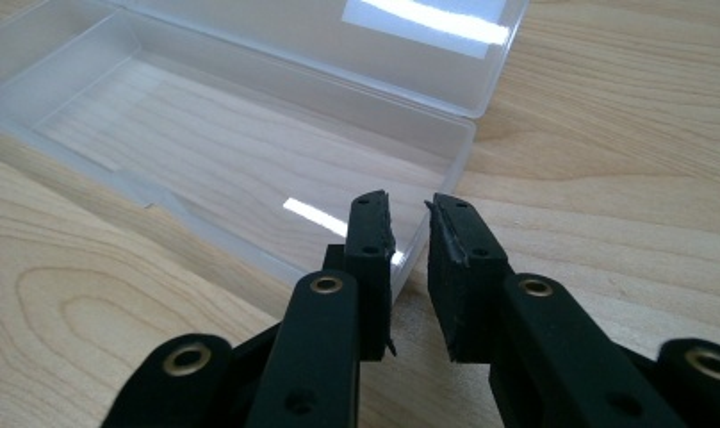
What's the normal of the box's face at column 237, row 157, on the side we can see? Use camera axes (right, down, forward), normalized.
(-0.08, -0.52, -0.85)
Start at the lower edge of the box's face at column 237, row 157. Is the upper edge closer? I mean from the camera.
no
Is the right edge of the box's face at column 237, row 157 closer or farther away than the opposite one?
closer
